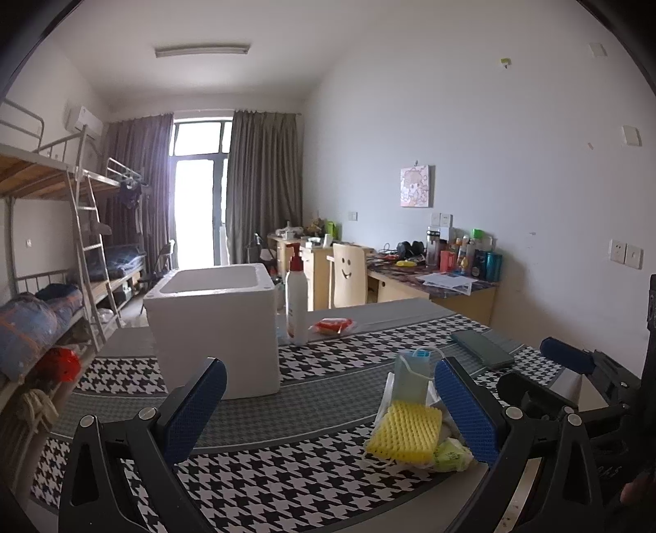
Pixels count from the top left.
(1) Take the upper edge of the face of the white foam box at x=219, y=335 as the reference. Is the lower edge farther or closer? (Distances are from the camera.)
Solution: farther
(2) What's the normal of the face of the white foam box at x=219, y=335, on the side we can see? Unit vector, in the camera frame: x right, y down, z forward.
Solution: x=0.34, y=0.20, z=-0.92
